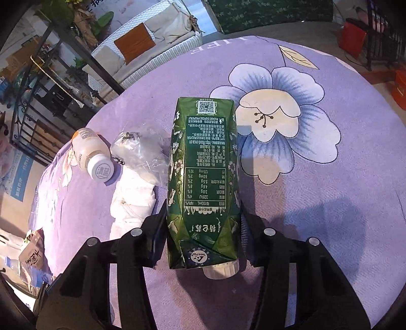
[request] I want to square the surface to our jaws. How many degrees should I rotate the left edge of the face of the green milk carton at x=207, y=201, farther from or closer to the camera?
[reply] Turn it farther from the camera by 4 deg.
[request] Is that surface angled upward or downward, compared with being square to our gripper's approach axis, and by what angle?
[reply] Up by 25 deg.
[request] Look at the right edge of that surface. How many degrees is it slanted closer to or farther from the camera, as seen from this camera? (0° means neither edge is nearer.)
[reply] Farther by 5 deg.
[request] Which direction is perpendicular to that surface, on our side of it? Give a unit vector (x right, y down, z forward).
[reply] x=0.07, y=-0.18, z=-0.98
